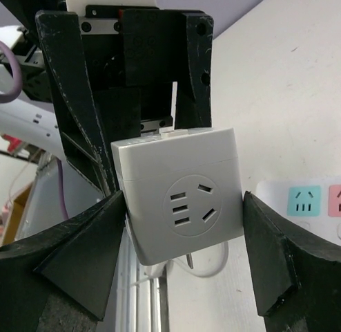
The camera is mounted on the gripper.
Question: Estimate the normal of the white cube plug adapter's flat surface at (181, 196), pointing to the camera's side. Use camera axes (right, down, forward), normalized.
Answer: [0.19, 0.12, -0.97]

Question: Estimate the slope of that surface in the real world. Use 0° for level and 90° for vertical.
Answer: 66 deg.

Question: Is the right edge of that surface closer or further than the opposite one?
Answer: Further.

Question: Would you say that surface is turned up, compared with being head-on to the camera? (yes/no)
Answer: No.

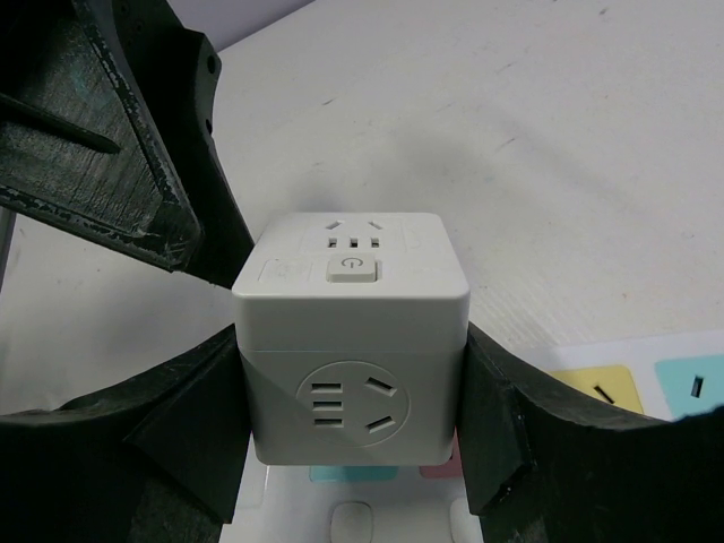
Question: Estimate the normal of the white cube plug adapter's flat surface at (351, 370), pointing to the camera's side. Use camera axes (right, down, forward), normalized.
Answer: [-0.03, 0.41, -0.91]

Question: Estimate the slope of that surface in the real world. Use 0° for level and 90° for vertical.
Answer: 63 deg.

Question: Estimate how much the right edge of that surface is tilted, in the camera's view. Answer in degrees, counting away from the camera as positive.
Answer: -3

